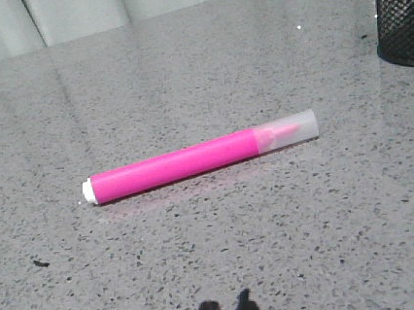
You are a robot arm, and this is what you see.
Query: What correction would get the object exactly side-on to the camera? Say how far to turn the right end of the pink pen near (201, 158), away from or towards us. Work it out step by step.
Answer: Ends: right (316, 122); left (84, 195)
Axis, left to right (right, down, forward): [0.95, -0.30, 0.06]
Result: Turn it towards us by 3 deg
